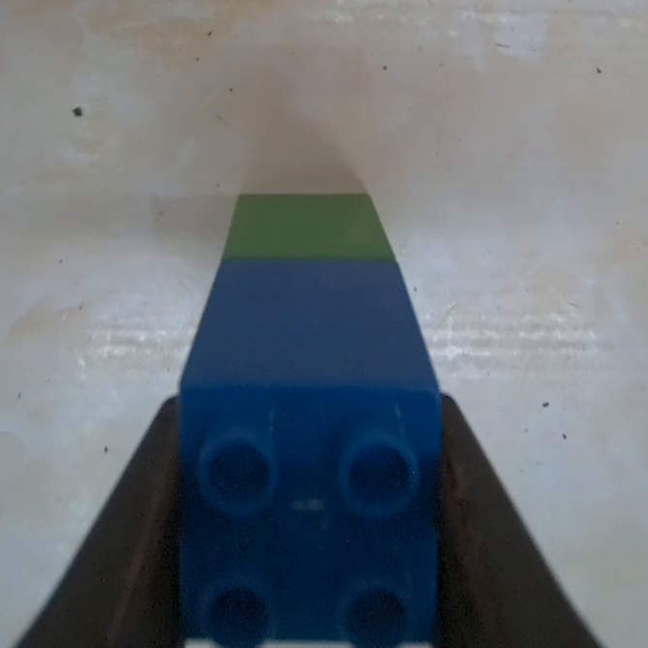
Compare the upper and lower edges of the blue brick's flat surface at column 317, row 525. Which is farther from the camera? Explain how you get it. Normal (right, down, forward): x=0.01, y=0.32, z=-0.95
Result: The lower edge.
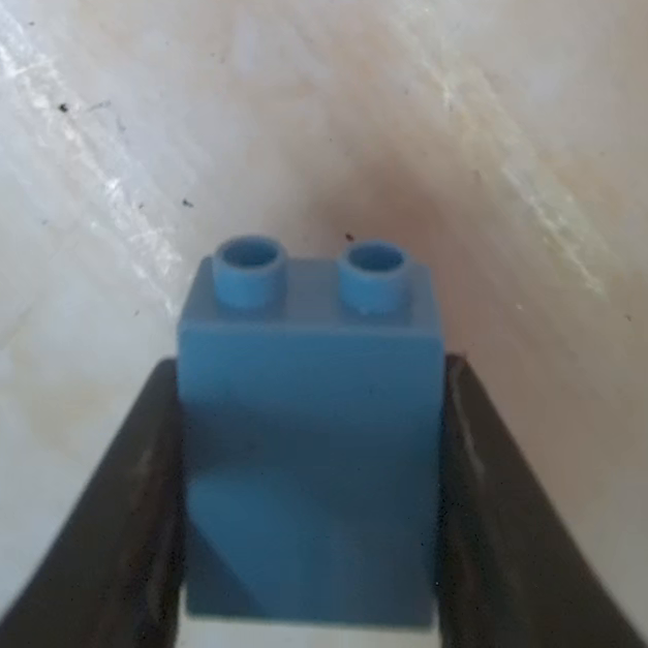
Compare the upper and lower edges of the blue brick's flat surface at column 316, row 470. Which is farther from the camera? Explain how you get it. Normal (right, down, forward): x=0.04, y=0.48, z=-0.88
Result: The lower edge.
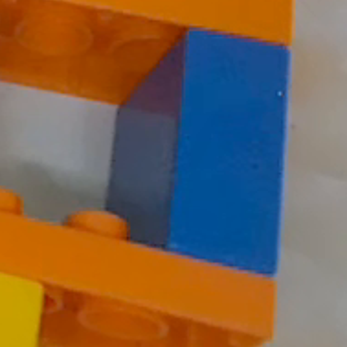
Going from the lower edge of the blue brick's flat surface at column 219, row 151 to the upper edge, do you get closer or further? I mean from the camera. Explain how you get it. Normal (right, down, forward): x=0.34, y=-0.41, z=-0.85
Result: Further.
